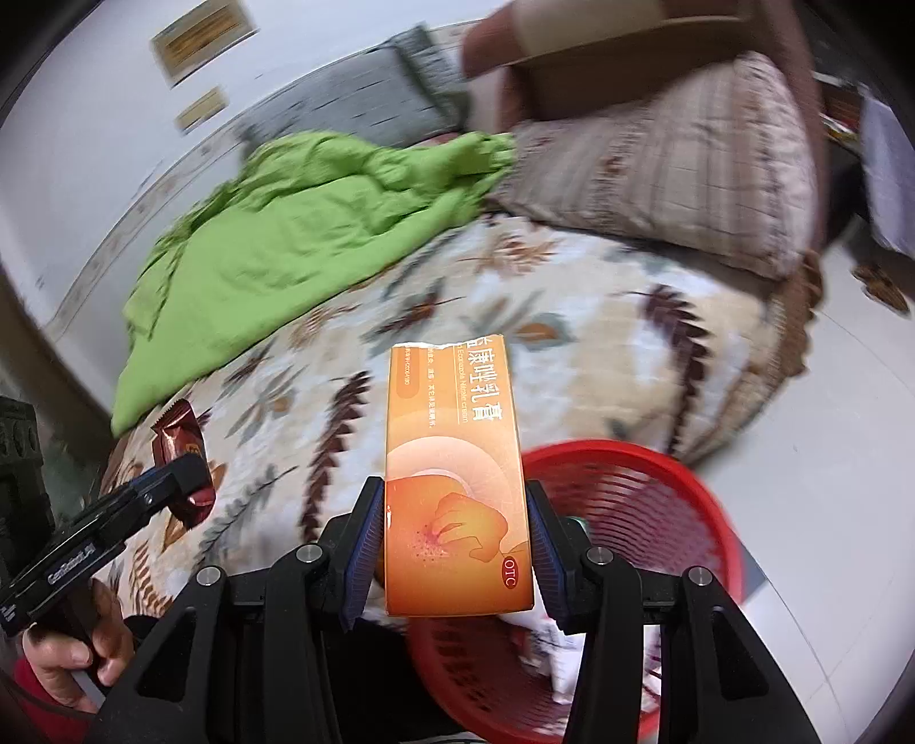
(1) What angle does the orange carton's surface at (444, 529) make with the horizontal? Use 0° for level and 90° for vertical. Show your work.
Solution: Normal (right, down, forward): [-0.05, -0.51, -0.86]
Up: [-0.35, -0.71, -0.61]
Result: 25°.
